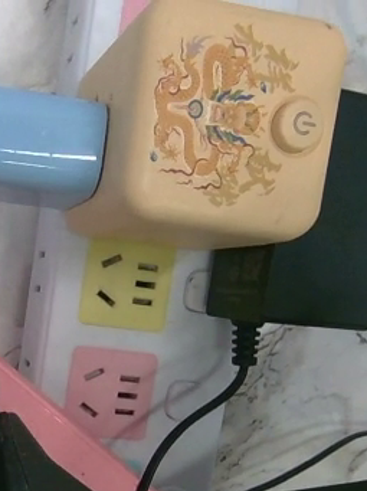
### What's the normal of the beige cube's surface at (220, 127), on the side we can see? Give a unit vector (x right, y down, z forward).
[0.47, -0.02, -0.88]

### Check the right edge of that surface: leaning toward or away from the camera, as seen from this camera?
away from the camera

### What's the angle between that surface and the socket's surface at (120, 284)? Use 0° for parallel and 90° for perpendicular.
2 deg

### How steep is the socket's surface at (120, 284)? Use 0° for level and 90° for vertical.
3 deg

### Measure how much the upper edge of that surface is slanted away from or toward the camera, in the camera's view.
toward the camera by 4 deg

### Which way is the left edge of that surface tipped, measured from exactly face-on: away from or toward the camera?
toward the camera

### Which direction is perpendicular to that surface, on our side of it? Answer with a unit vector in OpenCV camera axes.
[0.45, 0.01, -0.89]

